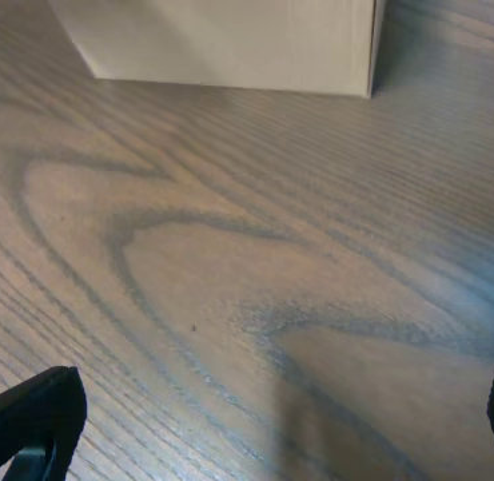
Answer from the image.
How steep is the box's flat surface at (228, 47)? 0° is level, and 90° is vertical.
83°
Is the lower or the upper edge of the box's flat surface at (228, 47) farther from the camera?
The lower edge
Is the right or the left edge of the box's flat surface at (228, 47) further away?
The left edge
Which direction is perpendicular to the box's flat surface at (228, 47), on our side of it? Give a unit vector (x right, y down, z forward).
[-0.23, 0.91, -0.35]
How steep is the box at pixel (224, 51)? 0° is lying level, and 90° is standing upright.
1°
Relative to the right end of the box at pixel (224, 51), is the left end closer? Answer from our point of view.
No
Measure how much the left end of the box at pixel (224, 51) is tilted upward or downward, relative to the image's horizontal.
Upward by 2°
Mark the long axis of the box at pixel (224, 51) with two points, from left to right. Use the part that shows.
(56, 45) and (378, 58)
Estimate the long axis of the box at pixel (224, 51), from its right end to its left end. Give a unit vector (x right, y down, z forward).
[-0.95, -0.13, 0.28]
